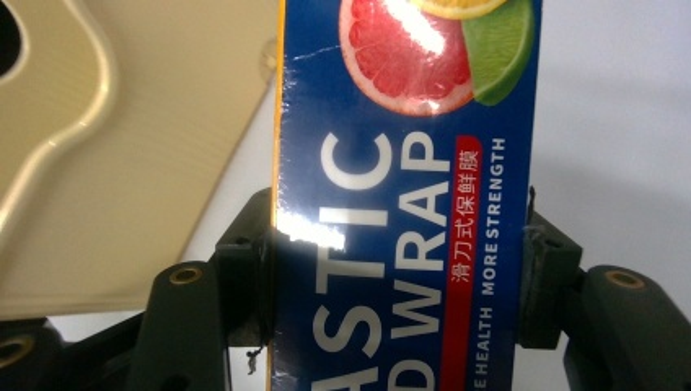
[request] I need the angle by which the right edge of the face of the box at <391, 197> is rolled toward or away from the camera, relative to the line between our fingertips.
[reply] toward the camera by 6 degrees
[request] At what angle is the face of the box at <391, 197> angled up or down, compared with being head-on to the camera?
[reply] down by 3 degrees
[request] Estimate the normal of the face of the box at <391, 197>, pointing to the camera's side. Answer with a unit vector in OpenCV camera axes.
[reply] (-0.09, 0.05, -0.99)
